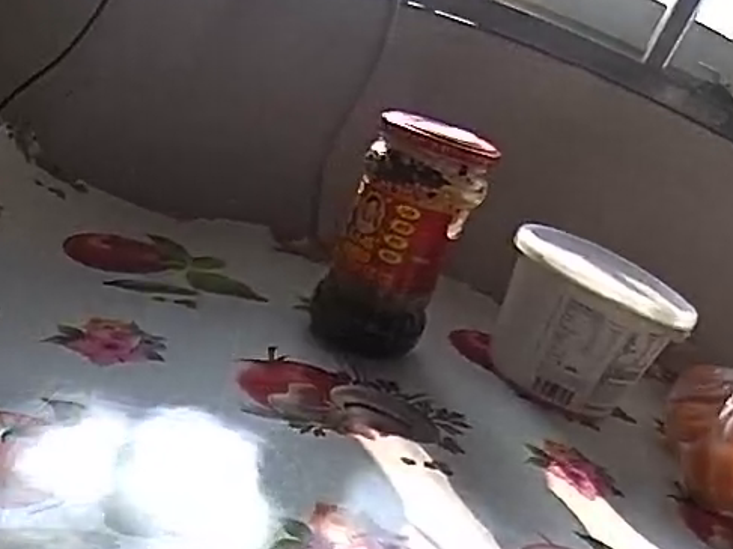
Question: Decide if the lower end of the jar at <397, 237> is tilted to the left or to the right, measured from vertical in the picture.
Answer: Left

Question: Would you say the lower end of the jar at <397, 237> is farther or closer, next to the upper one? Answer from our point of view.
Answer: Farther

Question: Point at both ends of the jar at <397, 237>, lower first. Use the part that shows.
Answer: <351, 353> and <446, 124>

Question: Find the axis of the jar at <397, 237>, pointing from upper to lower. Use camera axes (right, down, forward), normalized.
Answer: (-0.33, 0.90, 0.29)

